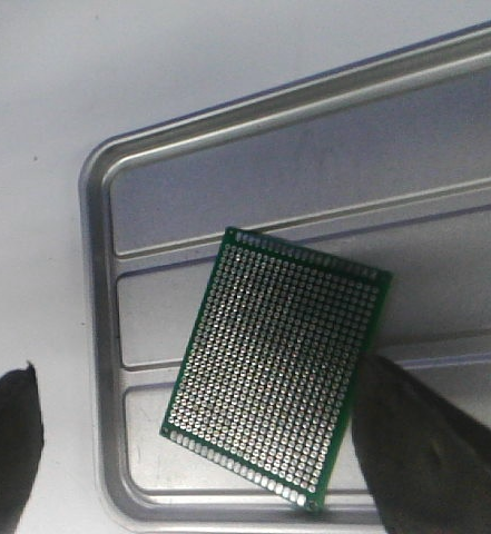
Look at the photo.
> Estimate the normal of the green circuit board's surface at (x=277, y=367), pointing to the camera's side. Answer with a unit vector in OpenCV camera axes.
[-0.32, -0.13, -0.94]
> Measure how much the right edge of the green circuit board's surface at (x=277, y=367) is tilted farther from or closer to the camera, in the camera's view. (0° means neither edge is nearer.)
15 degrees closer
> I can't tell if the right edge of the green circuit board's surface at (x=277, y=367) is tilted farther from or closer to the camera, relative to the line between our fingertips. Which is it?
closer
